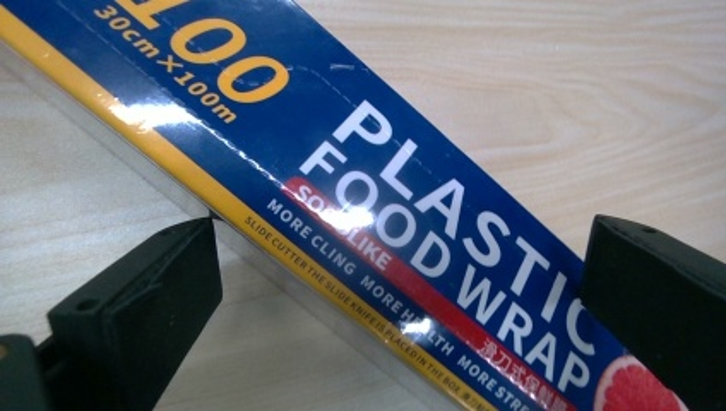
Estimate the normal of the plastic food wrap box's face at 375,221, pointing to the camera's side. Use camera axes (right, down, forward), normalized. [0.30, -0.26, -0.92]
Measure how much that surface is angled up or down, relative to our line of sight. up by 13°
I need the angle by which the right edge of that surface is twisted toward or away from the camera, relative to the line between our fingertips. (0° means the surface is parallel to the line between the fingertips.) away from the camera by 17°
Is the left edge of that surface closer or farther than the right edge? closer
